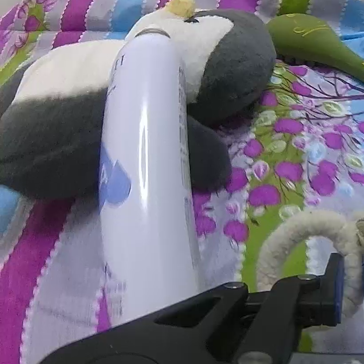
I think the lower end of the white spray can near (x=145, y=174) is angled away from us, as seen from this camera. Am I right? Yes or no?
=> No.
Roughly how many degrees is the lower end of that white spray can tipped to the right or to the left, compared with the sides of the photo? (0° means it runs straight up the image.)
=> Right by 1 deg.
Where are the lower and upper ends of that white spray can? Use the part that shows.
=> (x=161, y=321) and (x=155, y=28)
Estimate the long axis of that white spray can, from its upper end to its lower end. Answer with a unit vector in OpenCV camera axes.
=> x=0.08, y=0.91, z=-0.41
